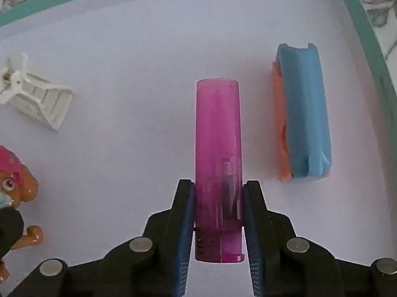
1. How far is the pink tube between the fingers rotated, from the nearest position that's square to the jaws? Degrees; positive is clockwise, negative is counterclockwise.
1
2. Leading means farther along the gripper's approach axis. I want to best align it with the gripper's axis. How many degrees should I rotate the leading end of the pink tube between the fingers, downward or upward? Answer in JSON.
{"turn": "down", "degrees": 52}
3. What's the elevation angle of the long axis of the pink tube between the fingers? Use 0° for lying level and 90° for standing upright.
6 degrees
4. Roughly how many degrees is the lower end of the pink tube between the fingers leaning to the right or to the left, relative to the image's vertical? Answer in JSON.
{"direction": "left", "degrees": 1}
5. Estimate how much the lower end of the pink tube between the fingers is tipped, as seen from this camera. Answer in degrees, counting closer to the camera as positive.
13
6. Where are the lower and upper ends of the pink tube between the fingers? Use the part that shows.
(x=217, y=263) and (x=219, y=78)
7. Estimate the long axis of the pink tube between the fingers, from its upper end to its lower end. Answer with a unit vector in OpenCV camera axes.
(-0.03, 0.96, -0.28)
